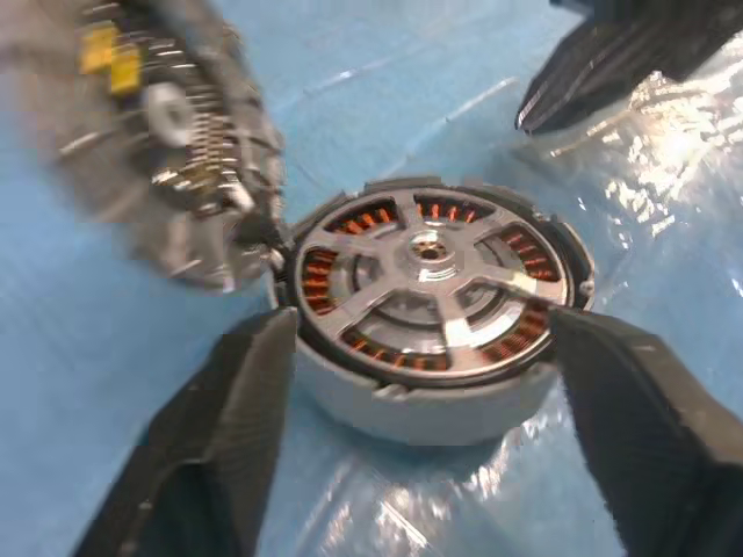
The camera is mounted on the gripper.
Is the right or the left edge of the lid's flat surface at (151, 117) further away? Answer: The right edge.
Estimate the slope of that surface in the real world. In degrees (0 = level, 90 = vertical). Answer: 58 degrees.
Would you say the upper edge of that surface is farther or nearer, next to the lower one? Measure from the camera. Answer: Farther.
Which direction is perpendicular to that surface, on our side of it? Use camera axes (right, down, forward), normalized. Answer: (0.85, -0.09, -0.51)
